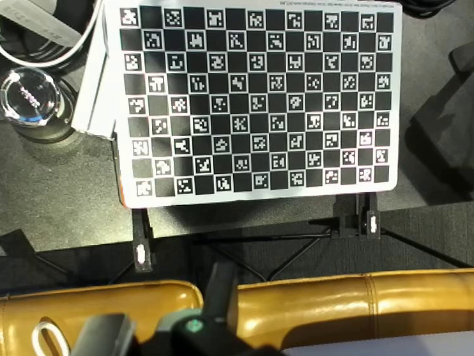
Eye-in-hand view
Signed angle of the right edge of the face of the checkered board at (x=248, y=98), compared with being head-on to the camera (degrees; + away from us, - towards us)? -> 13
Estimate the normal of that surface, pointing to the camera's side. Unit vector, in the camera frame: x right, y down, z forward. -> x=0.19, y=0.09, z=-0.98
